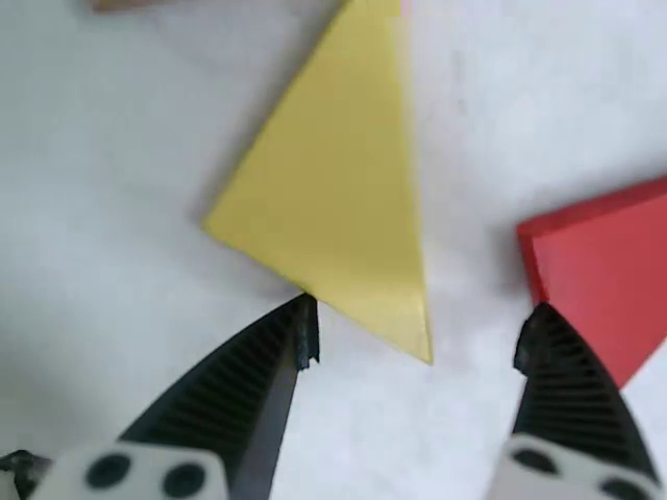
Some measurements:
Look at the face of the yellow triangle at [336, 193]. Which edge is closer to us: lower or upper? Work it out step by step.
Normal (right, down, forward): [0.00, 0.39, -0.92]
Result: upper
